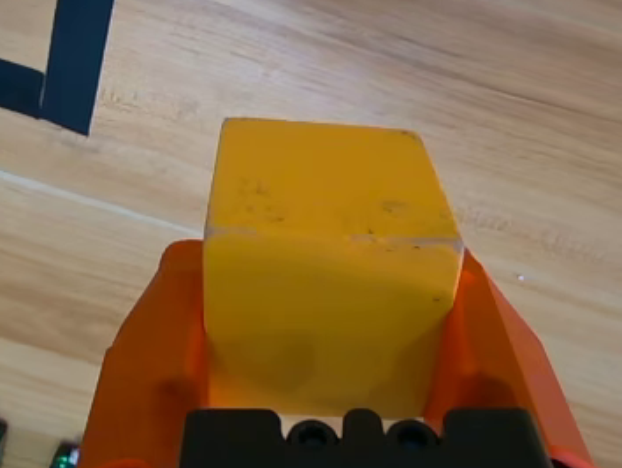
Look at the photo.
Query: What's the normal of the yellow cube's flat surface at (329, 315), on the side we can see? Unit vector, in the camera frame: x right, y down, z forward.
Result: (0.04, 0.52, -0.85)
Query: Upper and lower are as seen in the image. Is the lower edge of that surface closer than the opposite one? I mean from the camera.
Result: no
